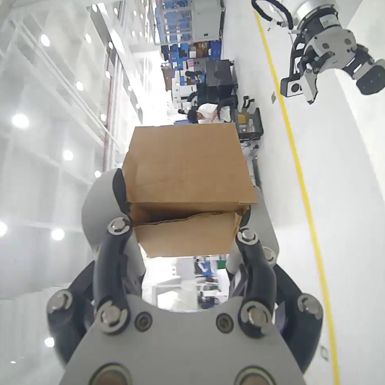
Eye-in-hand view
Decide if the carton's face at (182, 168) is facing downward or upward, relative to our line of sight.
upward

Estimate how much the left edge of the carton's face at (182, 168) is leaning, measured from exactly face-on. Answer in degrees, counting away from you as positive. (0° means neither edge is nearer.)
3

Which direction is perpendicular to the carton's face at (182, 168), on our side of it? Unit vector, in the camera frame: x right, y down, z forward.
x=0.00, y=-0.58, z=-0.82

